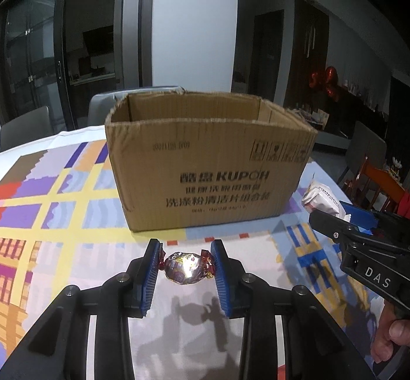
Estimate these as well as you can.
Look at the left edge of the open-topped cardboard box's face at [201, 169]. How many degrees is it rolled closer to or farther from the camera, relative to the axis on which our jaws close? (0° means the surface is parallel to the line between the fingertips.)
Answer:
closer to the camera by 7 deg
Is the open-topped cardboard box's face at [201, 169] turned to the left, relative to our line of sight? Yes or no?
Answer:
no
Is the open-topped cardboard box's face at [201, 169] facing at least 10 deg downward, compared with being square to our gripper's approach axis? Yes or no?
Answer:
yes
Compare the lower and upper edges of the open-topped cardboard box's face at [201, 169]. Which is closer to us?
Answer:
the upper edge
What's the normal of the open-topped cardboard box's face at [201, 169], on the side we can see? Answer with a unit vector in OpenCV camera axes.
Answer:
(0.21, 0.67, -0.71)
